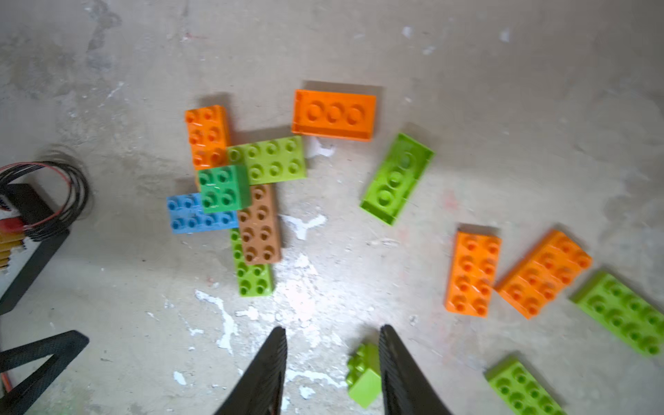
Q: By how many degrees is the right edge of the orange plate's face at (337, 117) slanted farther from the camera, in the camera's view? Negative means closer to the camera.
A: -8
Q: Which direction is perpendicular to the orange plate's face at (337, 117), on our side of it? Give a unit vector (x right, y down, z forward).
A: x=-0.17, y=0.19, z=-0.97
